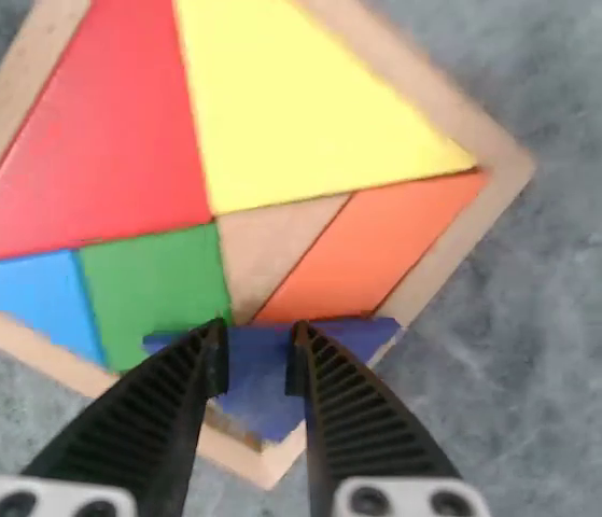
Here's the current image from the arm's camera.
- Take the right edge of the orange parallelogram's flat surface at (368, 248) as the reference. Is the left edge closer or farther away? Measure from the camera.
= closer
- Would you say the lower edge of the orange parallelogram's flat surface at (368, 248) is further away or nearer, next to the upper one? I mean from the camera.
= further away
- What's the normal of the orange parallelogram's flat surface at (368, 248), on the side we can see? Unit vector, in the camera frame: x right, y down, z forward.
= x=0.14, y=0.28, z=-0.95
